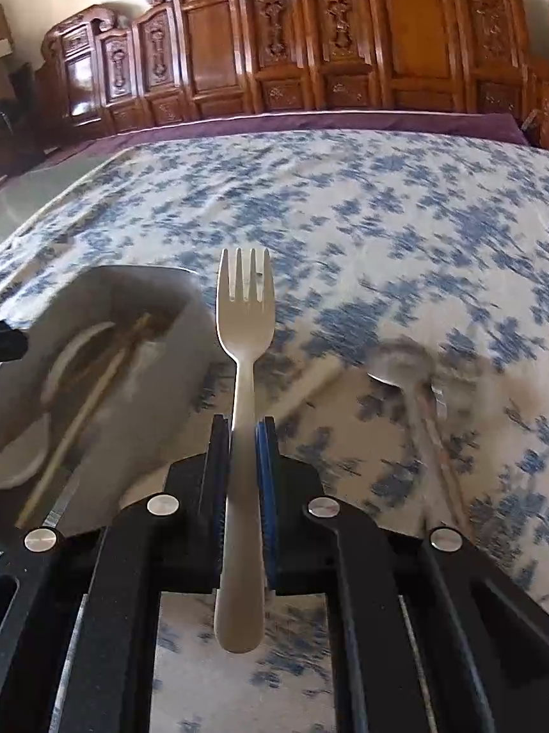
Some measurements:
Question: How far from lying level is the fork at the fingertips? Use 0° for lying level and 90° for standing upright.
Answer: 5 deg

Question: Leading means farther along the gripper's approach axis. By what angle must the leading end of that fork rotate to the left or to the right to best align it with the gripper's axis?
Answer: turn it to the left by 1 deg

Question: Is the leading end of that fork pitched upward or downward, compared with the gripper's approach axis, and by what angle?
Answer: upward by 24 deg

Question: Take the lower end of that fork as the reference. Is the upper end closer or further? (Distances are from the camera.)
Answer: further

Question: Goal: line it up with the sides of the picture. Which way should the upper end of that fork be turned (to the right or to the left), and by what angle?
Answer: turn it to the left by 1 deg

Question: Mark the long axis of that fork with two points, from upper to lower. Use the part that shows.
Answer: x=247, y=248 and x=240, y=652

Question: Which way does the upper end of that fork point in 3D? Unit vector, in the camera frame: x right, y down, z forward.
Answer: [-0.04, -0.70, 0.72]

